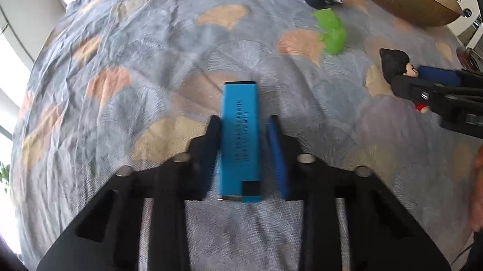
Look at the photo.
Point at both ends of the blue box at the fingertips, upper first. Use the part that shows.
(239, 82) and (239, 202)
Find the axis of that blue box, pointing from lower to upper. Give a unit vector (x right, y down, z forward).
x=0.00, y=-0.94, z=0.34
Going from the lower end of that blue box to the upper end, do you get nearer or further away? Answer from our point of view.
Further away.
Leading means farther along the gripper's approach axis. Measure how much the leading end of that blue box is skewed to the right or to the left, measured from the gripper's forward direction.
0 deg.
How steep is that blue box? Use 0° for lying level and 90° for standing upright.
1 deg.
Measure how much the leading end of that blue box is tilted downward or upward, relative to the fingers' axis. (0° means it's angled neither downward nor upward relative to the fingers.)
Up by 36 deg.
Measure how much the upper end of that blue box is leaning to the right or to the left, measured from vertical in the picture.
0 deg.
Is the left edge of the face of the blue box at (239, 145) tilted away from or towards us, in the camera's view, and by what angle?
Away by 2 deg.
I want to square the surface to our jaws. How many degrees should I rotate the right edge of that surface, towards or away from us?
Turn it away from us by 2 deg.
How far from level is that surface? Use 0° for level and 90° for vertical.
2 deg.
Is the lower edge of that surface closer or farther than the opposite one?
Closer.
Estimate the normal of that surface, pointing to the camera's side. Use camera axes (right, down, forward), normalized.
x=-0.03, y=-0.34, z=-0.94
